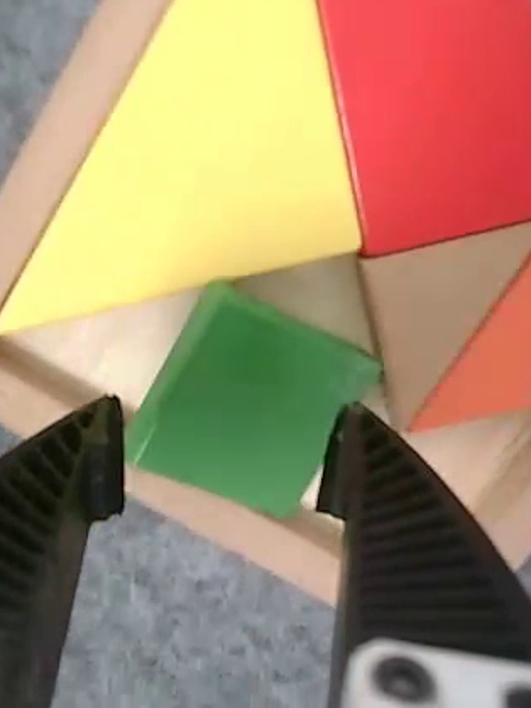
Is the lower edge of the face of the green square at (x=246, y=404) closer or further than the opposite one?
further

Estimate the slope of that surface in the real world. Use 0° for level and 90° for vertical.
1 degree

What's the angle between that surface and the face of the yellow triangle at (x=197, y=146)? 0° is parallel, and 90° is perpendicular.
3 degrees

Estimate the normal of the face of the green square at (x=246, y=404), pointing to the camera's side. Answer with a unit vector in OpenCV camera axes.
[0.09, 0.30, -0.95]

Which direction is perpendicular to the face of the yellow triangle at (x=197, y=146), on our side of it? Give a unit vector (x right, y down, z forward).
[0.05, 0.28, -0.96]

